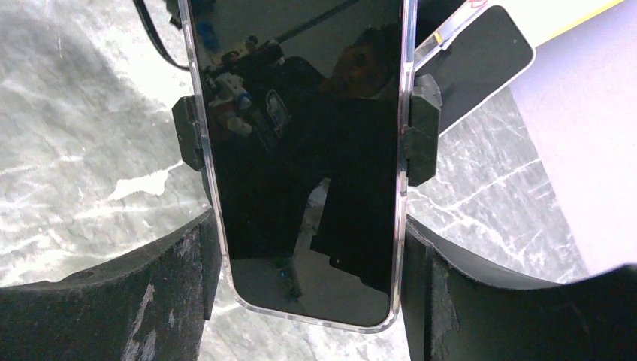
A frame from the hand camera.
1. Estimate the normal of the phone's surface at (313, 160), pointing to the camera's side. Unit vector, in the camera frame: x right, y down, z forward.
[-0.22, 0.35, -0.91]
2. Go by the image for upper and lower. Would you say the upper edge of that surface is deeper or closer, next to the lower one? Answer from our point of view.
Closer.
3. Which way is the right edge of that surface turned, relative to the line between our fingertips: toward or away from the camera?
Toward.
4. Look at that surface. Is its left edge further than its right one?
Yep.
